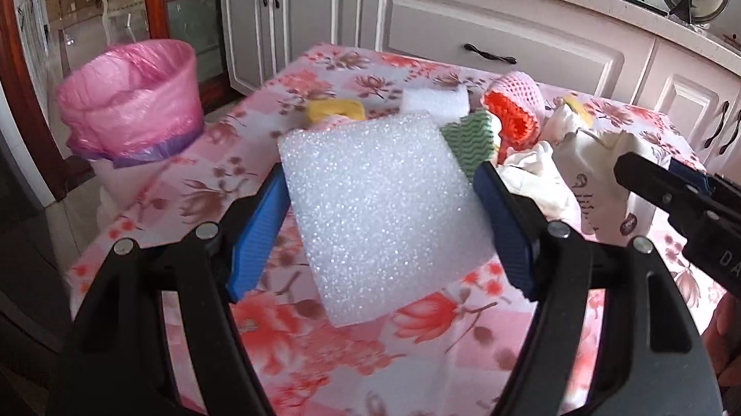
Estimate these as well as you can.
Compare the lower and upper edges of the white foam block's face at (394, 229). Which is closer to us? Lower.
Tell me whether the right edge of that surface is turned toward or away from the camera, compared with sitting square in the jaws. Away.
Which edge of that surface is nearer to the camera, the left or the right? Left.
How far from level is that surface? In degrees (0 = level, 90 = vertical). 22°.
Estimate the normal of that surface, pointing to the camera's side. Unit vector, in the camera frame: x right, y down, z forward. (0.20, -0.32, -0.93)
